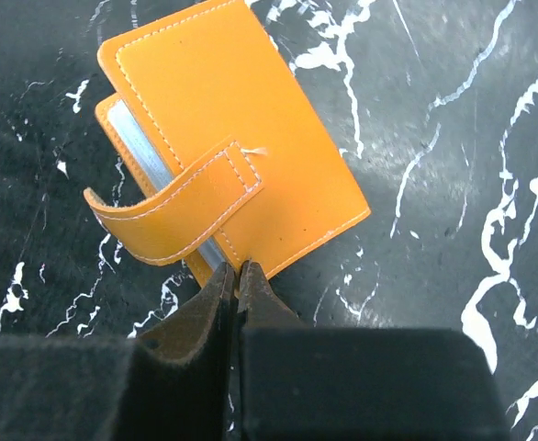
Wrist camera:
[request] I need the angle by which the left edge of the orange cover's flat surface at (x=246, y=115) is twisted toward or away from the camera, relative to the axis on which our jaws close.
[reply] Toward the camera by 17°.
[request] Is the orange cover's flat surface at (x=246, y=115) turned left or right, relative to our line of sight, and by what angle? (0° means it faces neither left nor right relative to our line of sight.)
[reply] Right by 17°.
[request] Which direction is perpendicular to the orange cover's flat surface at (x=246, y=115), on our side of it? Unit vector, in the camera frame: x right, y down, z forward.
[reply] [0.34, -0.04, -0.94]
